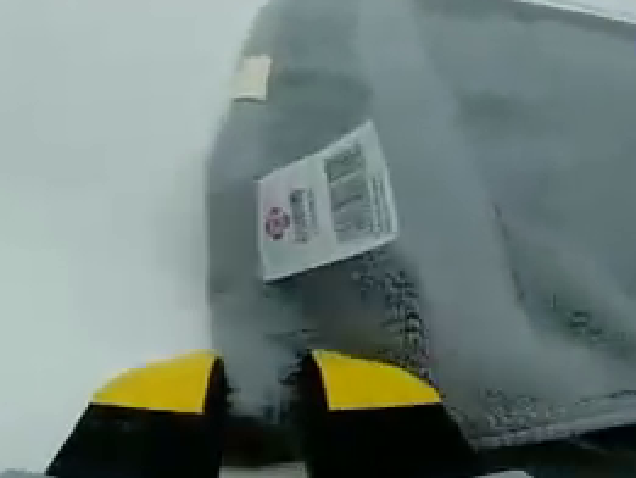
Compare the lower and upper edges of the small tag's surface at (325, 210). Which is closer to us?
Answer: Lower.
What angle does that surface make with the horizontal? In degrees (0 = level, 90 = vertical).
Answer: 37 degrees.
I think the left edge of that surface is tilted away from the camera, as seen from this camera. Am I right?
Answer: Yes.
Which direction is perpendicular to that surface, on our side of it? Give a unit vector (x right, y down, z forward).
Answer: [-0.48, -0.46, -0.75]
